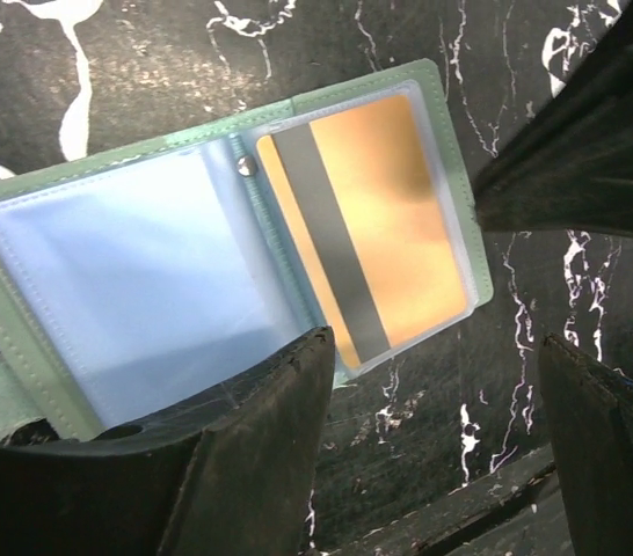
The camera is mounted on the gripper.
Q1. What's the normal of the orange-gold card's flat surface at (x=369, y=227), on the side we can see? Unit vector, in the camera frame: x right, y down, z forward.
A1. [0.32, 0.18, -0.93]

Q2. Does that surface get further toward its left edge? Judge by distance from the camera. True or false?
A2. False.

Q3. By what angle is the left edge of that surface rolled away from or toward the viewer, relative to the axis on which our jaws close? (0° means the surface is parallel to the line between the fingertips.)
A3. Toward the viewer by 32 degrees.

